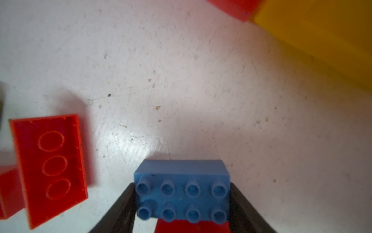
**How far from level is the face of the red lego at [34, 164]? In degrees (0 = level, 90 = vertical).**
67°.

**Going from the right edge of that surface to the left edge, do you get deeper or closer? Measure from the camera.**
Closer.

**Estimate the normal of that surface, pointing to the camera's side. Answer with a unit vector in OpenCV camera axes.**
[0.91, -0.03, -0.42]

